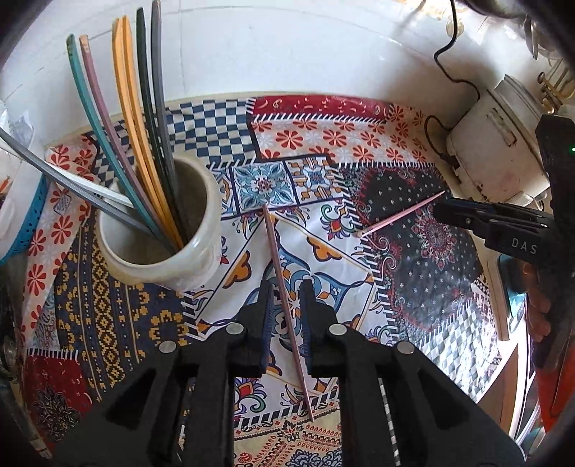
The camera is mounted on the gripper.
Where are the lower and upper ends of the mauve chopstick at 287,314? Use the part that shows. 312,421 and 265,204
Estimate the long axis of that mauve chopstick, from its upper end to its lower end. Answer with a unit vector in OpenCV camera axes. [0.20, 0.92, -0.33]
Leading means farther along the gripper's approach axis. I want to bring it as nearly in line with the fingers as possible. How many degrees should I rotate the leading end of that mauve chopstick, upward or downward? Turn it 54° down.
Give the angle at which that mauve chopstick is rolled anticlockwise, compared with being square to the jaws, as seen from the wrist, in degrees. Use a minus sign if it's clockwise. 15
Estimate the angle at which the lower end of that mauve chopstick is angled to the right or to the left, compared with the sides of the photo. 12° right.
